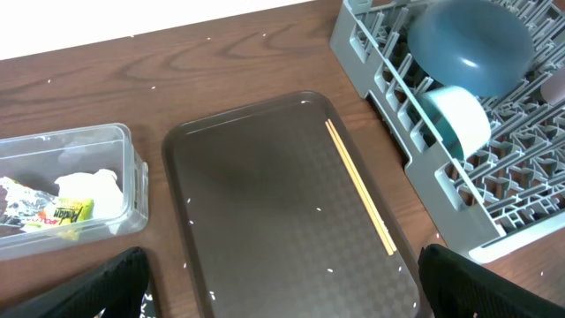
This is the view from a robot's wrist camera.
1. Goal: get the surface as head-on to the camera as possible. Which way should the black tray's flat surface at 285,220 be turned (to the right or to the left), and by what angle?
Turn it 4 deg to the left
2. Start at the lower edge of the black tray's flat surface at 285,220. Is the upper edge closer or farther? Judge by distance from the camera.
Farther
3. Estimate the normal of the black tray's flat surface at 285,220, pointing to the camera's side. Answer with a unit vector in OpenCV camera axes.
(0.06, -0.44, -0.90)
